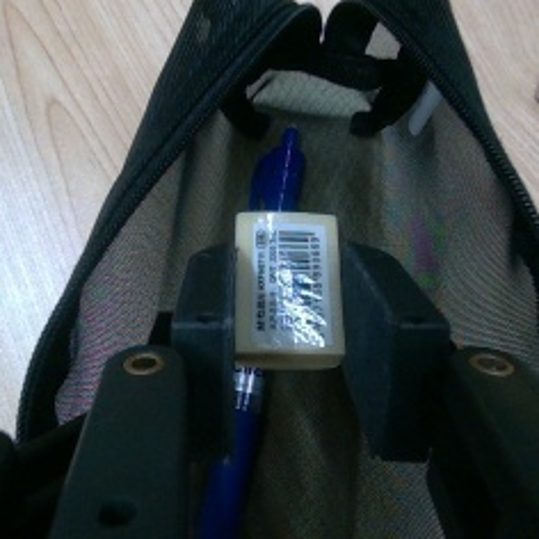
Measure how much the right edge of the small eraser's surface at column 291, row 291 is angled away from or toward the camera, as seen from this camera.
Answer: 5° away
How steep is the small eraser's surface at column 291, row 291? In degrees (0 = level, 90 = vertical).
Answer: 4°
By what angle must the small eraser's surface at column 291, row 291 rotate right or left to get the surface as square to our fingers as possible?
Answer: turn it 1° right
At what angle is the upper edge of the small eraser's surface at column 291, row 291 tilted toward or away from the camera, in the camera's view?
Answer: 16° away
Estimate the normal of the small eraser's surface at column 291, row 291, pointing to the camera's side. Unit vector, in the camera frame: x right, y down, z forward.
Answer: x=0.05, y=-0.31, z=-0.95
